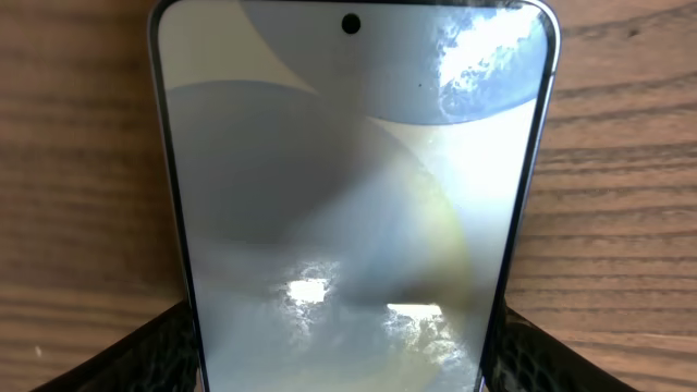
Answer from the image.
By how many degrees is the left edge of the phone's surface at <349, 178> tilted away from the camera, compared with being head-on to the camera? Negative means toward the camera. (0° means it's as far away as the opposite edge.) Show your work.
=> Normal (right, down, forward): [-0.02, 0.38, -0.92]
Result: 1
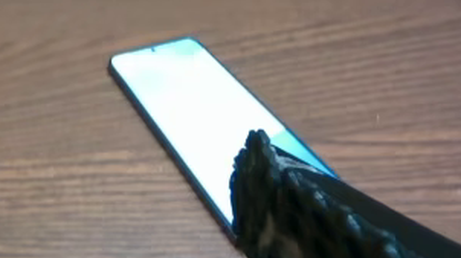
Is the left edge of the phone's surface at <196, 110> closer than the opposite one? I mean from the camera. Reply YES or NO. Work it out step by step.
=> Normal (right, down, forward): [0.20, -0.68, -0.70]
Result: YES
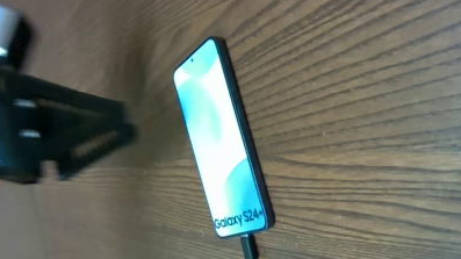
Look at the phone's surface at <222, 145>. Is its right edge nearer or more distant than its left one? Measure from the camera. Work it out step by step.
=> Normal (right, down, forward): [-0.79, 0.08, -0.60]
Result: nearer
